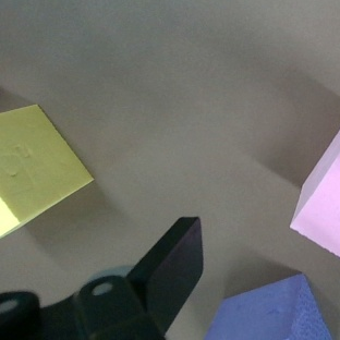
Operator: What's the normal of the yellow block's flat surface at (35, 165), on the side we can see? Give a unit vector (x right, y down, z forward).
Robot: [0.72, -0.47, -0.50]
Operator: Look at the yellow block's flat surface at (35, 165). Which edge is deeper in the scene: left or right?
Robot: right
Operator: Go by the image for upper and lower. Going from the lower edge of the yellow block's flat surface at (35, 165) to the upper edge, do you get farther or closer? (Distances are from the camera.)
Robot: farther
